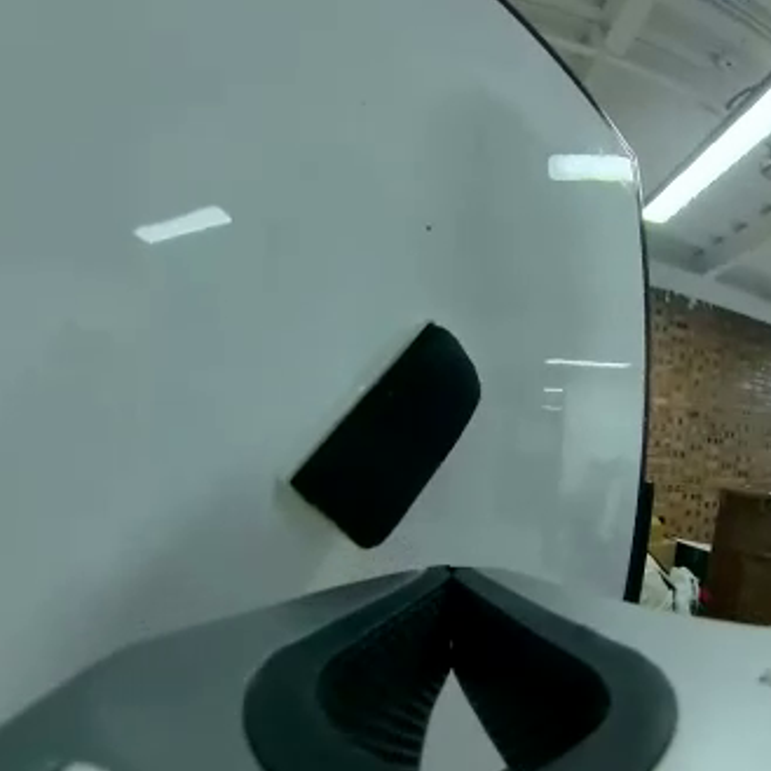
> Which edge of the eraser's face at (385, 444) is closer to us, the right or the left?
Left
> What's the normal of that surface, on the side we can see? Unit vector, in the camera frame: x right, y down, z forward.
x=0.51, y=-0.06, z=-0.86
